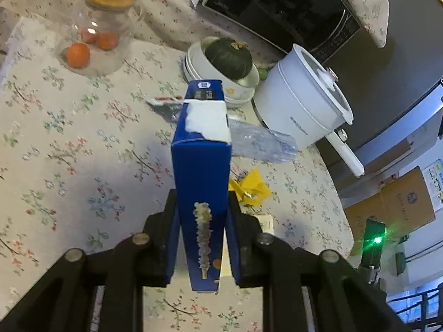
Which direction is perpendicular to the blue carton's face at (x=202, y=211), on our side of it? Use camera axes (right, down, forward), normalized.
[0.06, 0.57, -0.82]

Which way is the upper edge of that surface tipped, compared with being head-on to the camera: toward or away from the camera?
toward

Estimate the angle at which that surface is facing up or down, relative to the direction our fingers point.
down by 14 deg

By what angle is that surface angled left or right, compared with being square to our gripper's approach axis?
left by 1 deg

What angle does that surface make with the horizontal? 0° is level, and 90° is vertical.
70 deg

